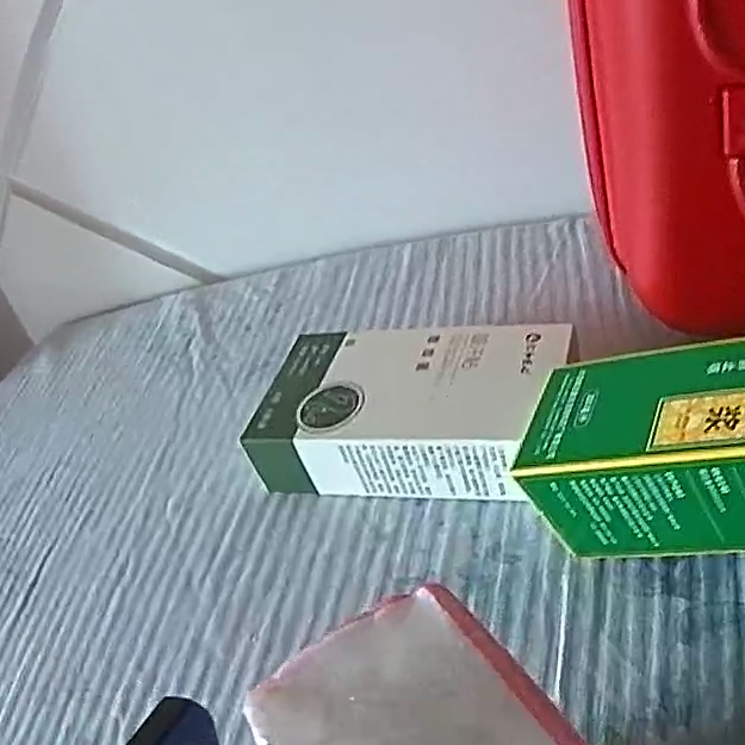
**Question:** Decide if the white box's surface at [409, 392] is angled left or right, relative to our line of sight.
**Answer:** left

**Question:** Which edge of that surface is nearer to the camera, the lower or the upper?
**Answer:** lower

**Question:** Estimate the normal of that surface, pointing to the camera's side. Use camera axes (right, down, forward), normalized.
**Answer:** [-0.29, -0.76, -0.59]

